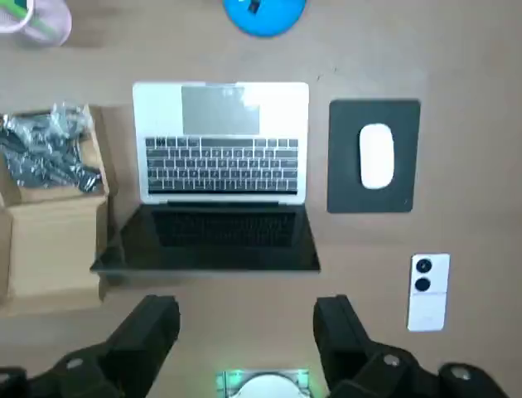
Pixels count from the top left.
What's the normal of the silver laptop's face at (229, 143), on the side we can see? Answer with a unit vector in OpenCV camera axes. [-0.02, 0.19, -0.98]
